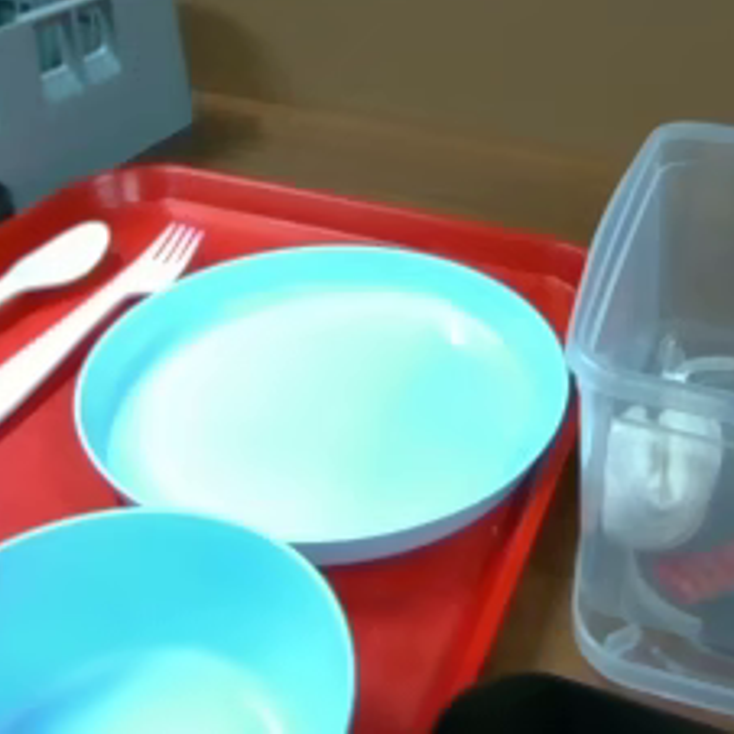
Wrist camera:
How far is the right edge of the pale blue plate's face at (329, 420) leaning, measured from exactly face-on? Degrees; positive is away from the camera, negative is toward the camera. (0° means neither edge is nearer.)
-4
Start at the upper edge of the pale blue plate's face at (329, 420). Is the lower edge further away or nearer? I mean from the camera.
Nearer
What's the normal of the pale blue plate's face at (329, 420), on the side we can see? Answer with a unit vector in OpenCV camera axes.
[-0.03, -0.79, -0.61]
